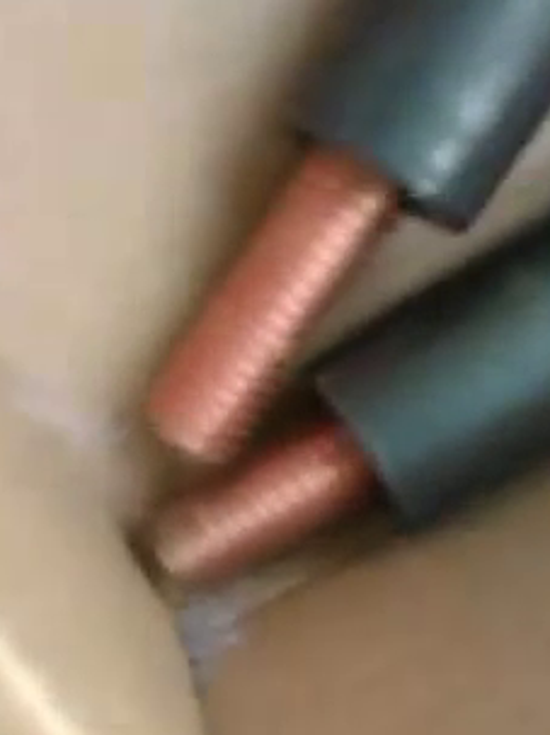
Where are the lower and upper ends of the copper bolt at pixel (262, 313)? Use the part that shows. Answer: (174, 451) and (359, 162)
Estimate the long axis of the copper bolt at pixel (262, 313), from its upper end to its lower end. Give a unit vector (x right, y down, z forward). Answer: [-0.54, 0.84, 0.07]
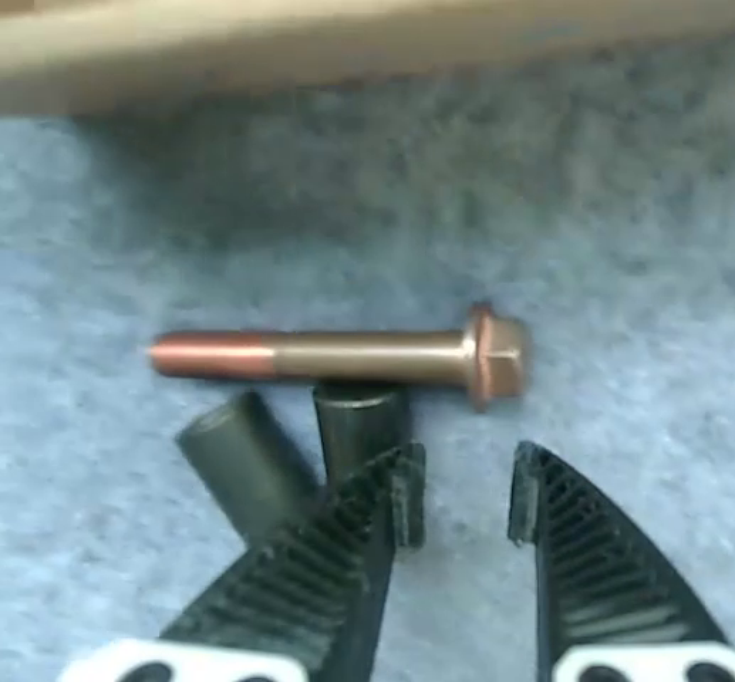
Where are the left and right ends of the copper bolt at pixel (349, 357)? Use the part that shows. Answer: (149, 356) and (526, 358)
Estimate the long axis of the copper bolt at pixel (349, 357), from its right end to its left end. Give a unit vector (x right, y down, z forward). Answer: [-0.93, 0.00, 0.37]
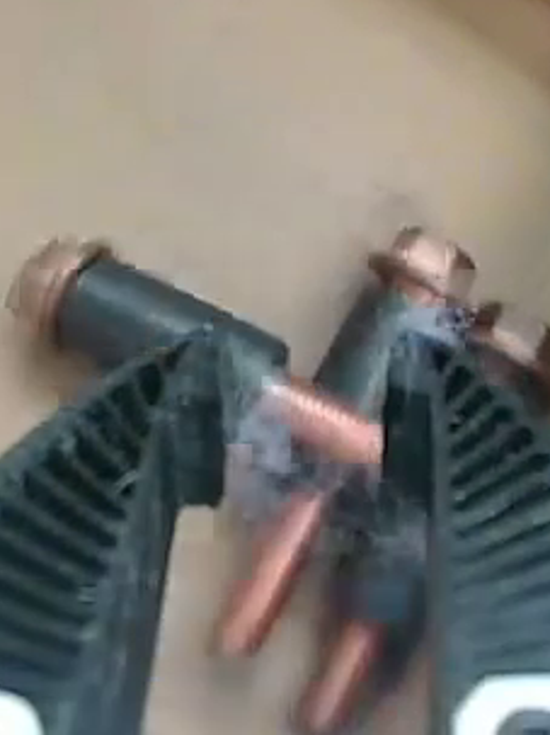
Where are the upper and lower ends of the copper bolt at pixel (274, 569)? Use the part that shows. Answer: (317, 485) and (229, 658)
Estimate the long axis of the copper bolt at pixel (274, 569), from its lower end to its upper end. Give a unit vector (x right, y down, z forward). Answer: [0.46, -0.88, -0.12]
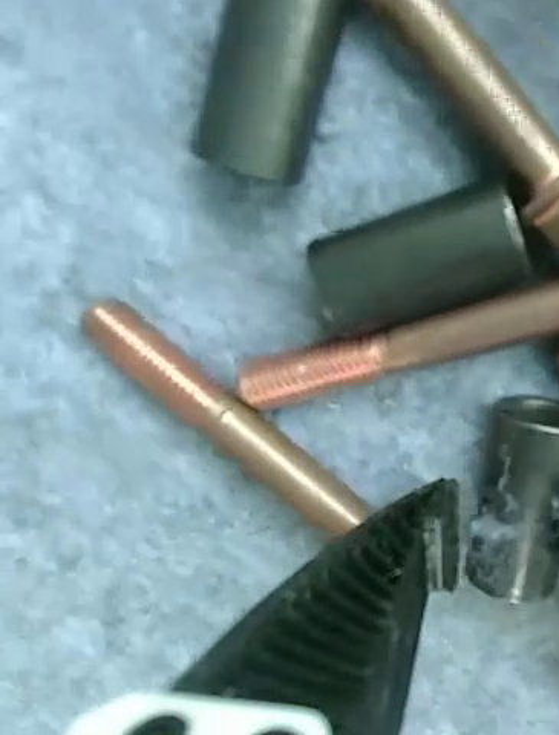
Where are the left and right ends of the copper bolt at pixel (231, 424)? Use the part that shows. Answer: (90, 308) and (357, 528)
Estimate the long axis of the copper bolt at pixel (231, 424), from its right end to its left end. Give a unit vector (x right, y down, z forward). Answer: [-0.74, -0.66, 0.13]
